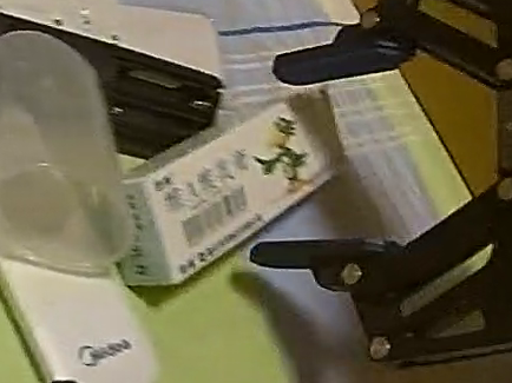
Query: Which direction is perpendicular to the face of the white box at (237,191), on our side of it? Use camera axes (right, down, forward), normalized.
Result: (0.77, -0.09, -0.63)
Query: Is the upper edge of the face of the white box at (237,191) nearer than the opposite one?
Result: no
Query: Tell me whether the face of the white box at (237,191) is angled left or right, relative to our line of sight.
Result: right
